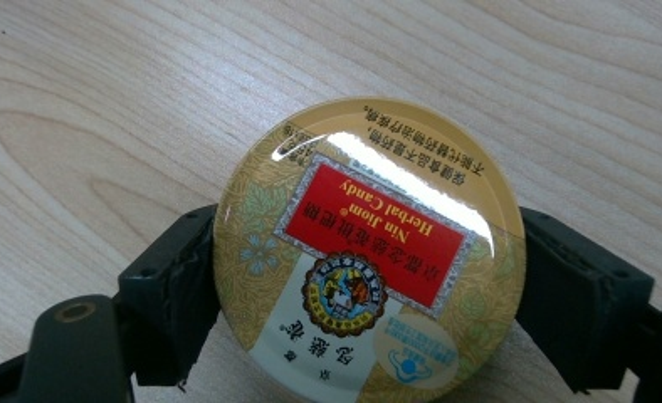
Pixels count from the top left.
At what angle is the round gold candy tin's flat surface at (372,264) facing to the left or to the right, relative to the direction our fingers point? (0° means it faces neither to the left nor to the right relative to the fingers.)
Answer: 3° left
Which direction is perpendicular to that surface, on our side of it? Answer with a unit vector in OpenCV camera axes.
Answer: (-0.03, -0.07, -1.00)
